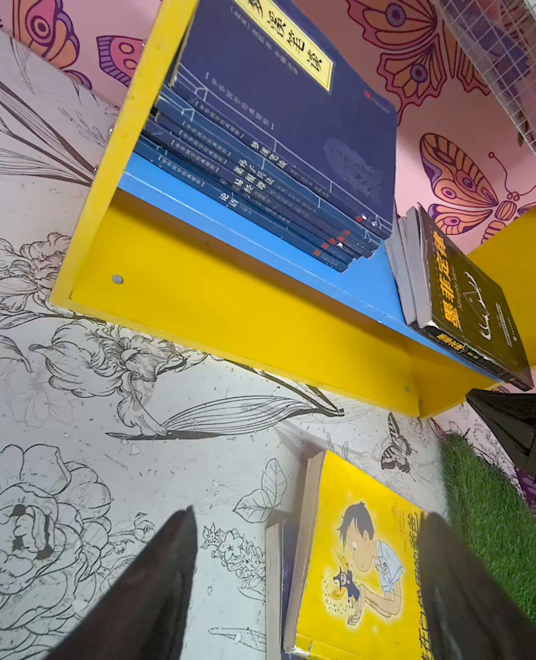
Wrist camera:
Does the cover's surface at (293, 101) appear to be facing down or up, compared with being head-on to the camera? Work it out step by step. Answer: Normal (right, down, forward): [0.55, -0.21, -0.81]
Result: up
